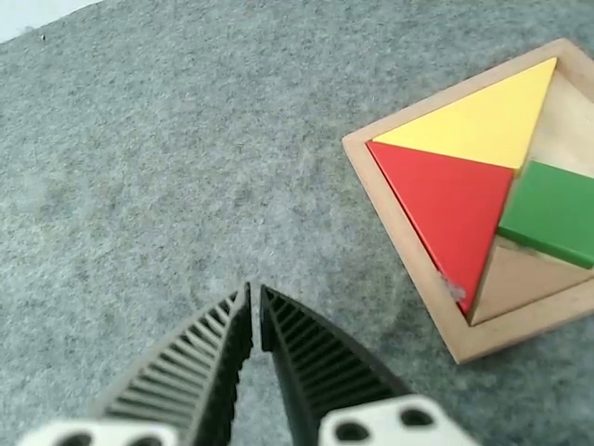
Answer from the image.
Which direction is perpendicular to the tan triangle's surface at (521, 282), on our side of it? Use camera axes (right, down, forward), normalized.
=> x=-0.27, y=-0.44, z=-0.86
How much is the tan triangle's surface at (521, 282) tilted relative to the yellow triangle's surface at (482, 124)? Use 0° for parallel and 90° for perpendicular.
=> 3°
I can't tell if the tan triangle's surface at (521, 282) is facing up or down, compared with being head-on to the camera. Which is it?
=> Up
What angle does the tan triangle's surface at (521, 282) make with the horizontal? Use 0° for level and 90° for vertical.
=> 2°
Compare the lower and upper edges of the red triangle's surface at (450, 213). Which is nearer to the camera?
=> Lower
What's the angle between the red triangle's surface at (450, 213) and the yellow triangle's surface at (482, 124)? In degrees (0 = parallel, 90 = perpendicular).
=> 1°
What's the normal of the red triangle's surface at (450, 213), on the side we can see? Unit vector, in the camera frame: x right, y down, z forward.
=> x=-0.29, y=-0.47, z=-0.84
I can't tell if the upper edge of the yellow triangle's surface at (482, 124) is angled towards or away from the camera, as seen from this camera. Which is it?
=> Away
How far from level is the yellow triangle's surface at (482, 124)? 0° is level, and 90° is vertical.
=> 1°
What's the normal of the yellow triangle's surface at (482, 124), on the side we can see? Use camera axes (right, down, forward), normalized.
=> x=-0.27, y=-0.48, z=-0.83
